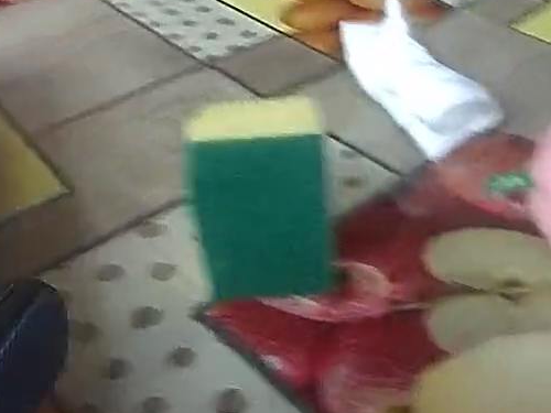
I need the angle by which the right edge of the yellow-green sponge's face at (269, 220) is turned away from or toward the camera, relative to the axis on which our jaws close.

away by 8 degrees

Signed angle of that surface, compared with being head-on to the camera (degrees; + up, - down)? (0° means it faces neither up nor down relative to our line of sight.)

-34

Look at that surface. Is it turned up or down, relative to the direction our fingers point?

down

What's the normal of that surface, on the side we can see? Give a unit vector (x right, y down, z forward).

x=0.06, y=0.54, z=-0.84

